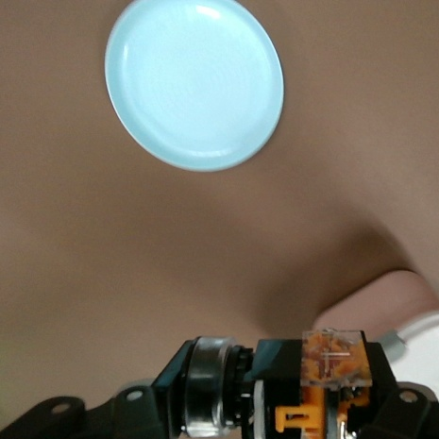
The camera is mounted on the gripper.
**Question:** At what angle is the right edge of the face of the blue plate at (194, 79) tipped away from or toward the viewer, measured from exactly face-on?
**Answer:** 8 deg toward the viewer

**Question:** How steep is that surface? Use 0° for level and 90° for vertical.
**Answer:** 1 deg

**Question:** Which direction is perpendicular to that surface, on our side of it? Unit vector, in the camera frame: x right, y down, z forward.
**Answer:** x=-0.07, y=0.45, z=-0.89

